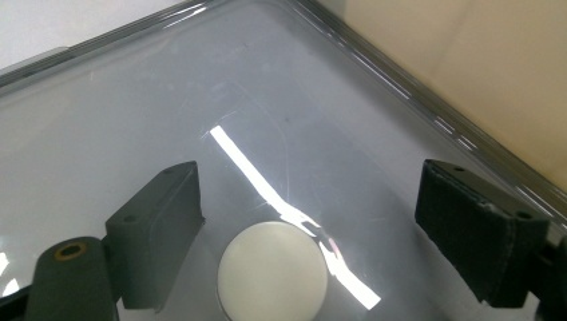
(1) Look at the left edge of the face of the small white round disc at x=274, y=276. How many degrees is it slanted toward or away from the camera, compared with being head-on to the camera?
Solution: away by 1°
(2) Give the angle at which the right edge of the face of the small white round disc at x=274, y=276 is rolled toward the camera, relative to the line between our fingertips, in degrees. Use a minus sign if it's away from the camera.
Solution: 0
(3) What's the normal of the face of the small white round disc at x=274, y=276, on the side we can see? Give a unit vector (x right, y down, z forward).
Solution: (0.01, -0.47, -0.88)
